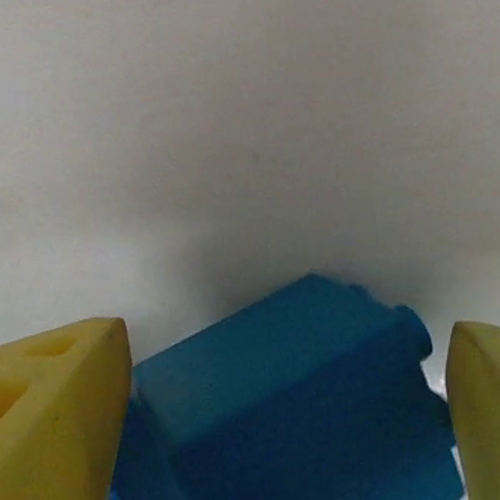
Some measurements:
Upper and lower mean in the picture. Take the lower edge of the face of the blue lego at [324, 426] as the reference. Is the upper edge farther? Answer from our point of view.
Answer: no
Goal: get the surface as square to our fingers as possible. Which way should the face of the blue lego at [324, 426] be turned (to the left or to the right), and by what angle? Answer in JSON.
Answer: {"turn": "left", "degrees": 18}
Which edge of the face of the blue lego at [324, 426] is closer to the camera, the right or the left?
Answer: left
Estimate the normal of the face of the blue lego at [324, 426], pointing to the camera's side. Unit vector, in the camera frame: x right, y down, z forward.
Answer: [0.21, 0.11, -0.97]
